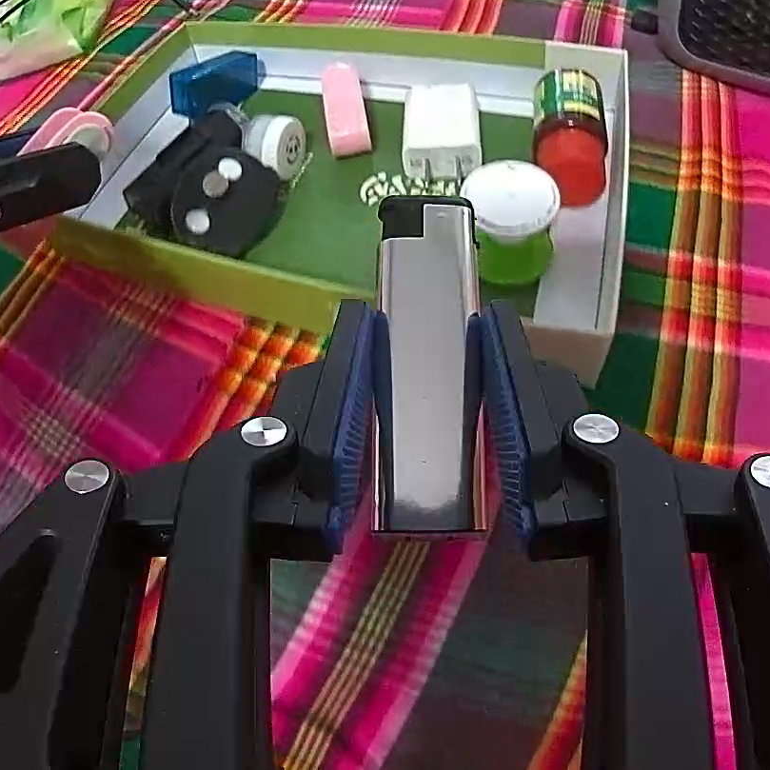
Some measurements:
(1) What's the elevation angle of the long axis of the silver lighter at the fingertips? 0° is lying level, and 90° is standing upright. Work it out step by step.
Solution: Ends: lower [432, 537]; upper [423, 196]
Axis, upper to lower (right, down, forward): x=0.00, y=0.97, z=-0.22
Up: x=-0.14, y=-0.42, z=-0.90
Result: 12 degrees
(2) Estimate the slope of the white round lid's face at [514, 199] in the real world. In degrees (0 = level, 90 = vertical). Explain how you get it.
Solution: Normal (right, down, forward): x=-0.15, y=-0.41, z=-0.90
Up: x=-0.14, y=-0.42, z=-0.90
Result: 1 degree
